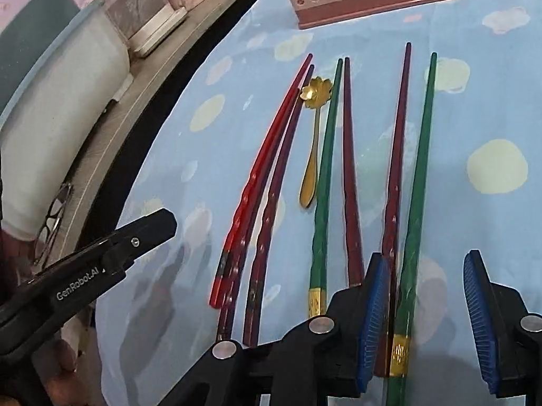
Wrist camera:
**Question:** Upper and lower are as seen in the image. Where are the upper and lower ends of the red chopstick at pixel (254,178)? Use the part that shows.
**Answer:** (313,54) and (213,307)

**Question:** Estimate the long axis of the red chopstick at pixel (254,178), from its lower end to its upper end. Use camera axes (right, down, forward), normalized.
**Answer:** (0.32, -0.88, 0.36)

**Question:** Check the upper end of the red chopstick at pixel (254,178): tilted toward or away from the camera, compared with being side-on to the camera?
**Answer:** away

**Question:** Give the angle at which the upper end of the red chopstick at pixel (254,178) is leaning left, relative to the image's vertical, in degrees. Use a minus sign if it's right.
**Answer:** -22

